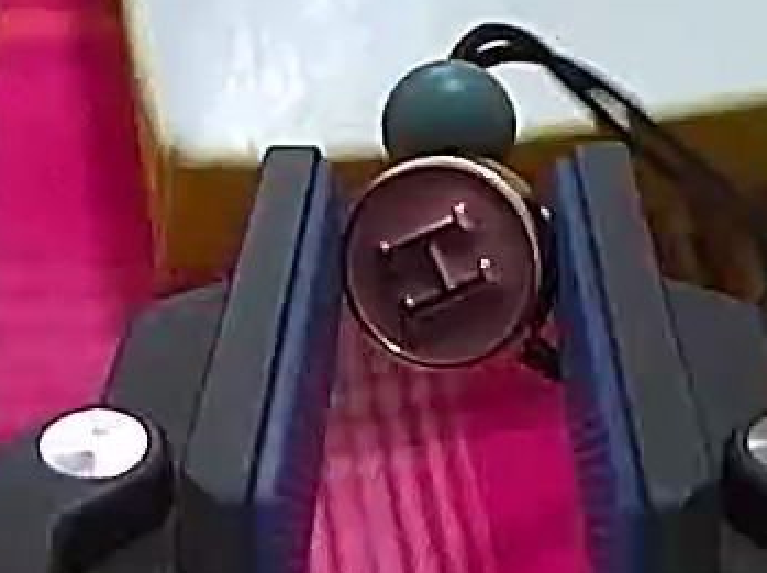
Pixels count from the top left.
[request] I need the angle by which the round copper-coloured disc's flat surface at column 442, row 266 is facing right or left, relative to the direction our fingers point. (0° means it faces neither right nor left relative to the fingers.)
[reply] 22° left
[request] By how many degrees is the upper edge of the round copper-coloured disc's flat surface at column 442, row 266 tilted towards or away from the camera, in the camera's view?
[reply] 4° towards
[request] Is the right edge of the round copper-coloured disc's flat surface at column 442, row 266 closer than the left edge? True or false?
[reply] true
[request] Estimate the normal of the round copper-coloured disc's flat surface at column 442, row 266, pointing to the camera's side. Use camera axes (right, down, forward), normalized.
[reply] [-0.36, 0.08, -0.93]
